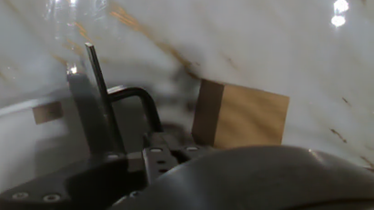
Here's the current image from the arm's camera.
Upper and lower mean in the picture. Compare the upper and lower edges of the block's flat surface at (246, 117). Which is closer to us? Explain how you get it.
Normal (right, down, forward): x=0.25, y=0.17, z=-0.95
Result: The upper edge.
